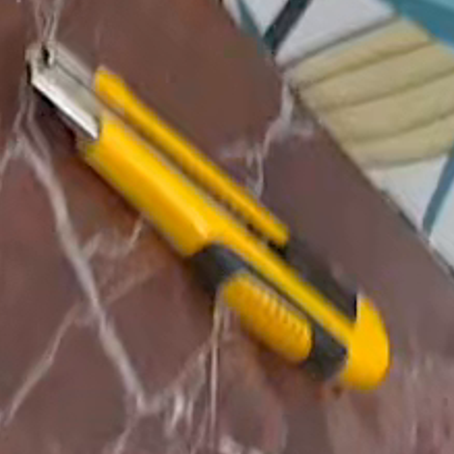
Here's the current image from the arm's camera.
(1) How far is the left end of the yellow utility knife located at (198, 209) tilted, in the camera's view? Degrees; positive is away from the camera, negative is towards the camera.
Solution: -22
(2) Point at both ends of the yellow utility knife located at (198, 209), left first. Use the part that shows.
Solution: (34, 54) and (380, 381)
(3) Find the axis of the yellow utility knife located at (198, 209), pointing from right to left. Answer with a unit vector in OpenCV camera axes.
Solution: [-0.72, -0.58, -0.38]
